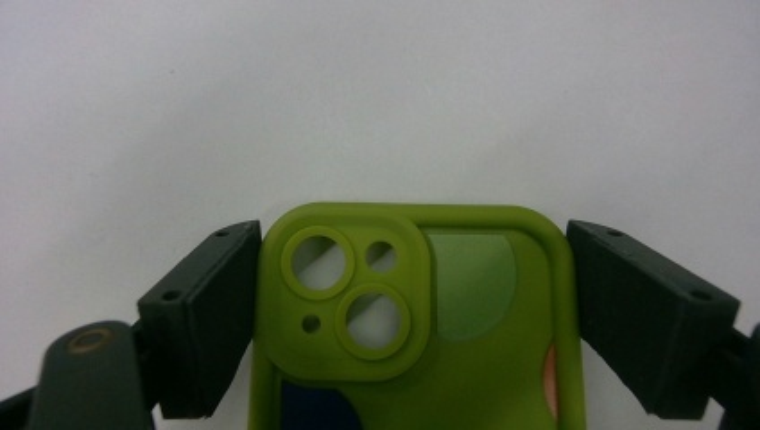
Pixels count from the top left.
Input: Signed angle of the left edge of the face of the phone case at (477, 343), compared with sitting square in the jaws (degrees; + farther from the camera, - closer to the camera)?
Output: -1
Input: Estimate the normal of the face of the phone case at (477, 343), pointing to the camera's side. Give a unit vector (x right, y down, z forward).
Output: [0.02, -0.06, -1.00]
